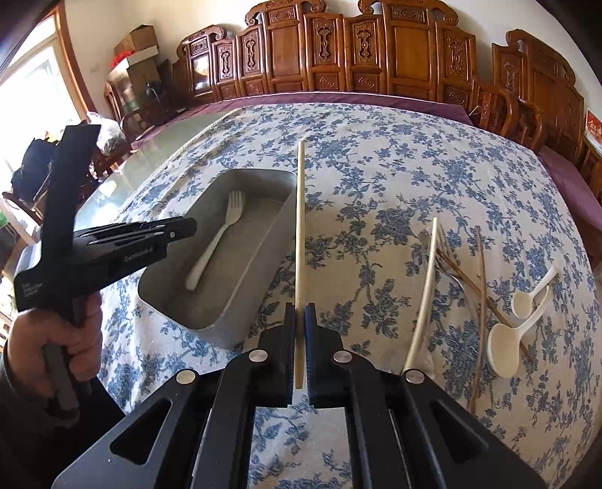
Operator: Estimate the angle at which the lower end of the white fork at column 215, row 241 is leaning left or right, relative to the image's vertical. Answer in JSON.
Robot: {"direction": "left", "degrees": 32}
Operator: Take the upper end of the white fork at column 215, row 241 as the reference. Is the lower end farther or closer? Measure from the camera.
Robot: Closer.
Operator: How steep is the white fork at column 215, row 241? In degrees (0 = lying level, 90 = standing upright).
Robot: 0 deg.
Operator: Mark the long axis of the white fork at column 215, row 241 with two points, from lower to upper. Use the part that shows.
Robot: column 187, row 289 and column 246, row 194
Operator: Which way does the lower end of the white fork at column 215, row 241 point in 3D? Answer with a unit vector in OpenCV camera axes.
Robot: x=-0.32, y=0.77, z=-0.55
